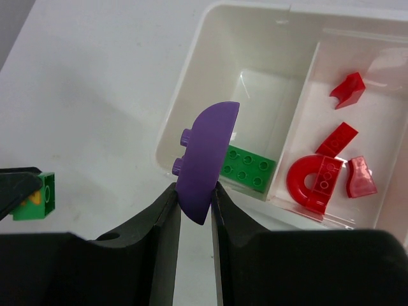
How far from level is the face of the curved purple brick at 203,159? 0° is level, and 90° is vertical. 22°.
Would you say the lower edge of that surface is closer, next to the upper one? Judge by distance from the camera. No.
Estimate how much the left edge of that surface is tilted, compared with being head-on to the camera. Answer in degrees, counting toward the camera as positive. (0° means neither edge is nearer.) -5
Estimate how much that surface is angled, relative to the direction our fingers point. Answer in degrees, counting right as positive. -6
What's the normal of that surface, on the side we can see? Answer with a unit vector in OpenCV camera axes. [-0.08, 0.11, -0.99]
